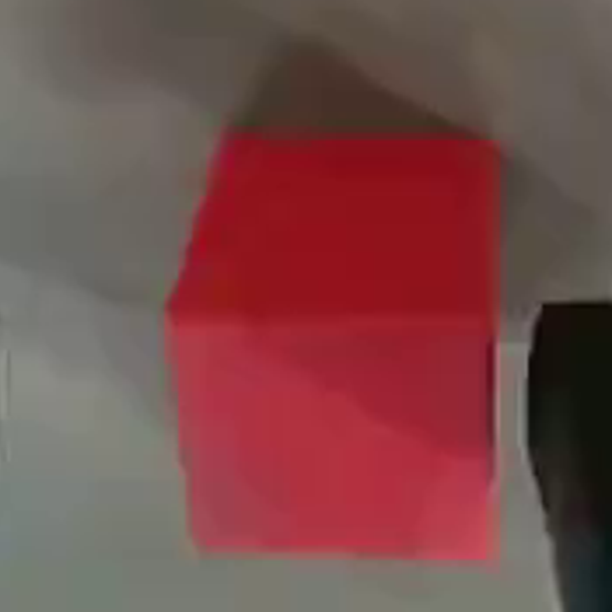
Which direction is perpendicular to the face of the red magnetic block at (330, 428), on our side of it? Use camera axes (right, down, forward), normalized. [-0.11, 0.60, -0.79]
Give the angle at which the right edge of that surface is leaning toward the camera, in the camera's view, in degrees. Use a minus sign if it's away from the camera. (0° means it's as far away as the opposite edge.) 7
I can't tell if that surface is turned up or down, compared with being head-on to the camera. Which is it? Down
